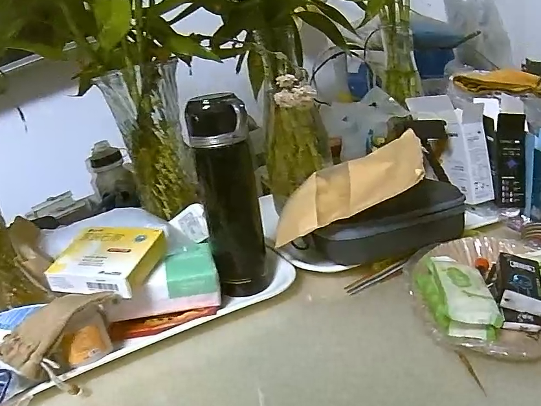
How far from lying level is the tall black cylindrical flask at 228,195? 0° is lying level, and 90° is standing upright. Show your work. Ends: upper 206,94; lower 248,297
Axis, lower to upper (right, down, forward): (-0.14, -0.93, -0.33)
Up: (-0.14, -0.93, -0.34)
Result: 89 degrees
